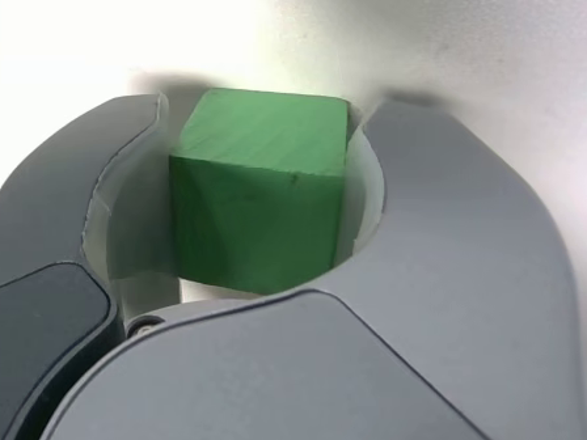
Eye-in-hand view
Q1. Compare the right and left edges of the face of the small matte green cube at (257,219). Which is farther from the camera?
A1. Left.

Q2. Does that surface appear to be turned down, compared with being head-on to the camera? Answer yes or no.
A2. Yes.

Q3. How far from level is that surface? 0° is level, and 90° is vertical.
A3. 7°.

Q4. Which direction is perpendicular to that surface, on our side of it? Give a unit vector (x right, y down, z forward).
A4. x=-0.11, y=0.52, z=-0.85

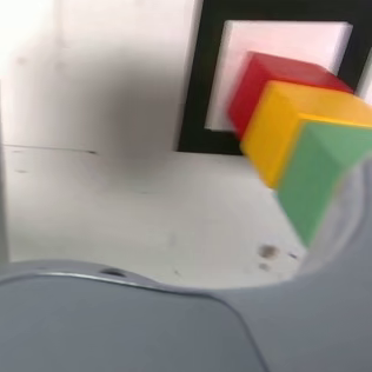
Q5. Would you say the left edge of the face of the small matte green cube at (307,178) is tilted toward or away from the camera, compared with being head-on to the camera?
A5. Away.

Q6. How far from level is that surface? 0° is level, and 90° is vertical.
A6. 84°.

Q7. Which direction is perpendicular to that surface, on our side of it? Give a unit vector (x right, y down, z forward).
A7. x=-0.93, y=-0.07, z=-0.36

